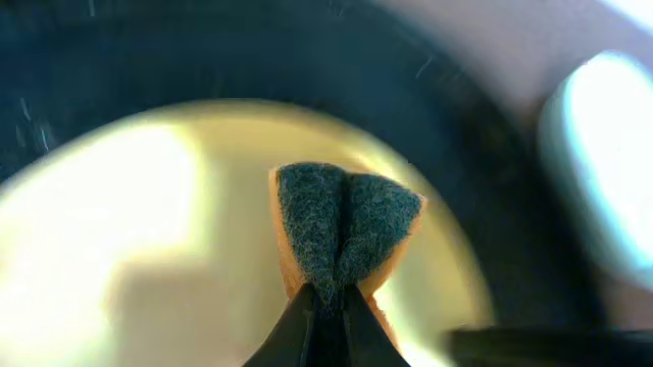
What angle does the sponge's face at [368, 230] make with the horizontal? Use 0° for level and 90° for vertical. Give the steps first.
Normal (right, down, forward): x=0.14, y=-0.56, z=-0.81
Up: x=0.42, y=-0.28, z=-0.86
Result: 23°
